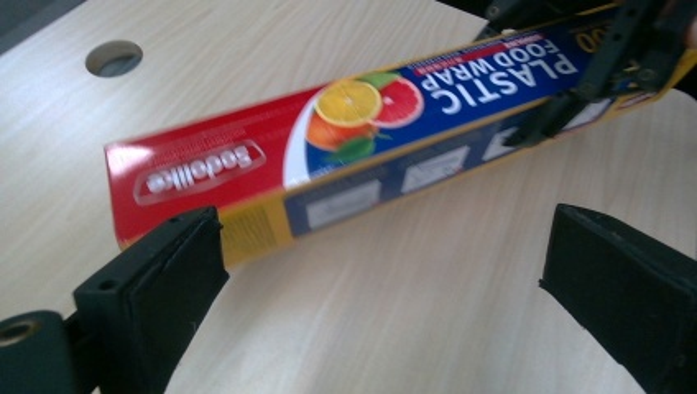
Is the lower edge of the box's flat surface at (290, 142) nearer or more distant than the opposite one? Nearer.
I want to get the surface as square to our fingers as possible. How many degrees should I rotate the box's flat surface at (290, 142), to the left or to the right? Turn it left by 1°.
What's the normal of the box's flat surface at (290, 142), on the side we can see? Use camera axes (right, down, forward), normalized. [0.01, -0.44, -0.90]
